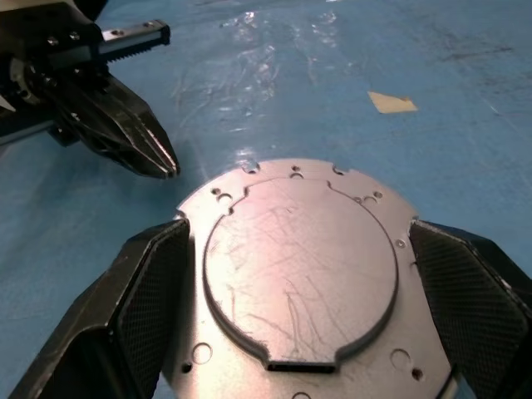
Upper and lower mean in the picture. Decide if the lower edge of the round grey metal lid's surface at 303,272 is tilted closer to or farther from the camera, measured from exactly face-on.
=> Closer.
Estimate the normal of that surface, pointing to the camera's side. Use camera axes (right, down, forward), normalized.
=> x=-0.03, y=-0.66, z=-0.75
